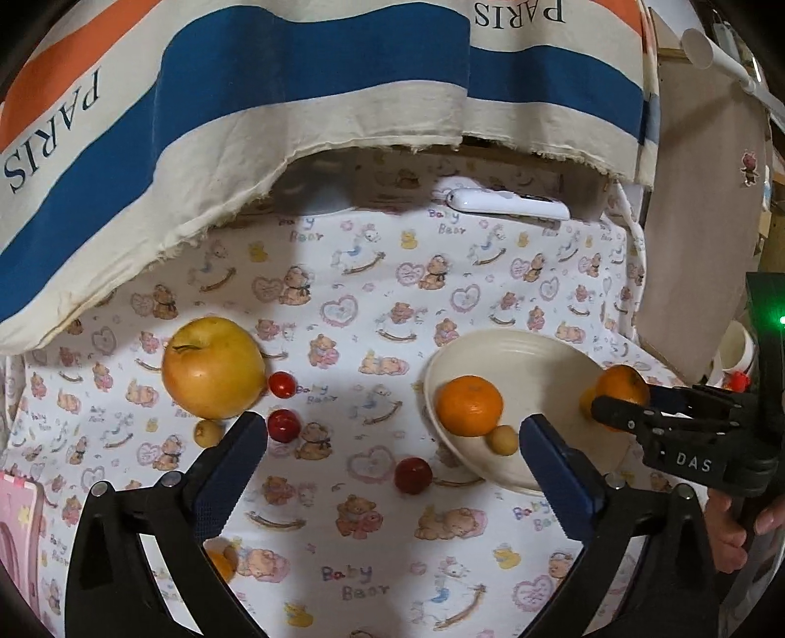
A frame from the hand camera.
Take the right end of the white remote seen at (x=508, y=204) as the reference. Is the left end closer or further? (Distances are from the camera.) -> Closer
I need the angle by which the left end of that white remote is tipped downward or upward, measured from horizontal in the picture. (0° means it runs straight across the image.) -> Up by 7 degrees
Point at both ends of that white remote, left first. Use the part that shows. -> (x=445, y=198) and (x=571, y=214)
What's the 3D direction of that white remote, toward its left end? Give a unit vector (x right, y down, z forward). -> (-1.00, 0.03, -0.08)
